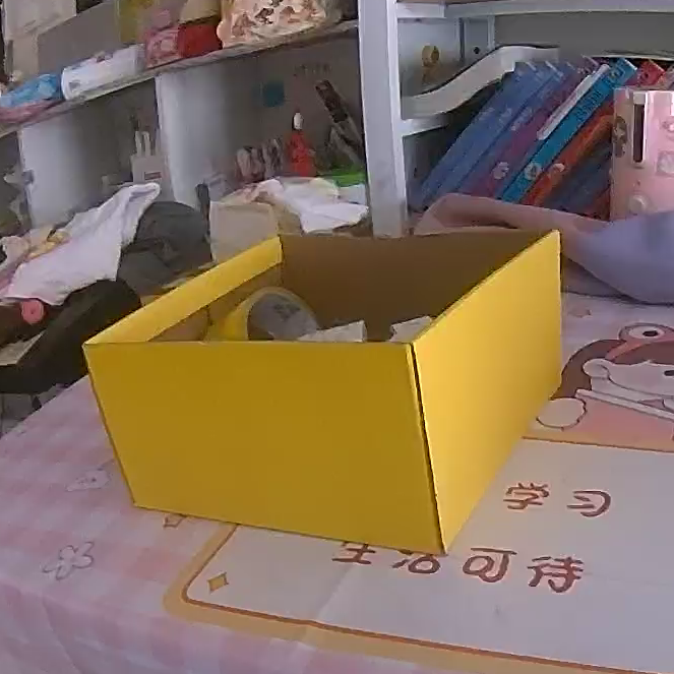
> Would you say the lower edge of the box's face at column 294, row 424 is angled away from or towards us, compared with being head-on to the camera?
Away.
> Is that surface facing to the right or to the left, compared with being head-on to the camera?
Left.
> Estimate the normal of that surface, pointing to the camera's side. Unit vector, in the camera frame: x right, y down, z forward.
[-0.51, 0.39, -0.77]
